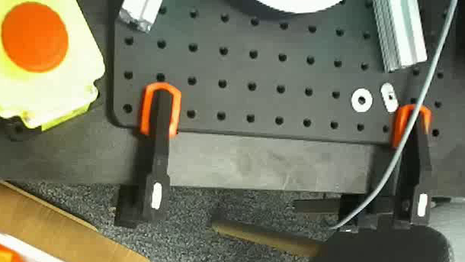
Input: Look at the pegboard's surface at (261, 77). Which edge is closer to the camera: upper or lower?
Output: lower
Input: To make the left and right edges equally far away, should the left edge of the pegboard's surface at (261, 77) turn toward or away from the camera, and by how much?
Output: turn it away from the camera by 21°
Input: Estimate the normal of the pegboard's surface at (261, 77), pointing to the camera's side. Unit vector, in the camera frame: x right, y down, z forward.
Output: x=0.31, y=-0.12, z=-0.94
